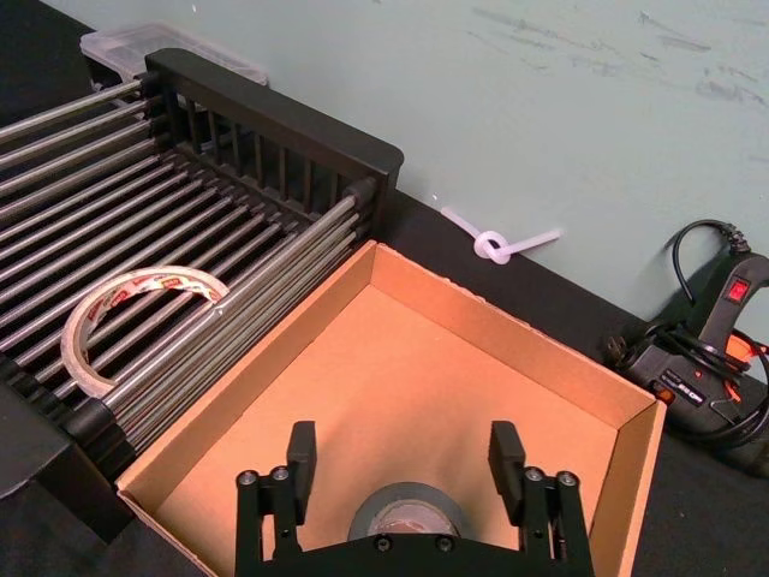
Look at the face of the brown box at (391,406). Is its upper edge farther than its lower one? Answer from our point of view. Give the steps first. Normal (right, down, forward): [0.14, -0.67, -0.73]
Result: yes
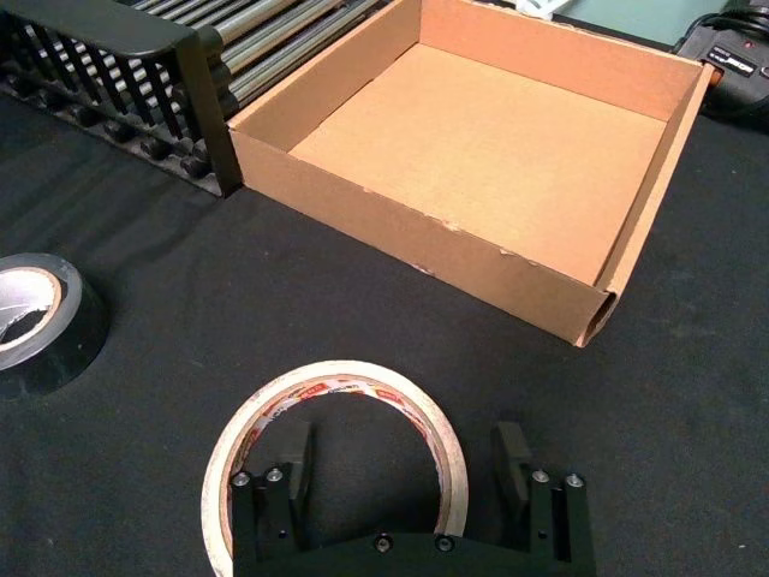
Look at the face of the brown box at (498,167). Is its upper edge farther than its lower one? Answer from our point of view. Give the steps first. Normal (right, down, forward): [0.00, -0.60, -0.80]
Result: yes
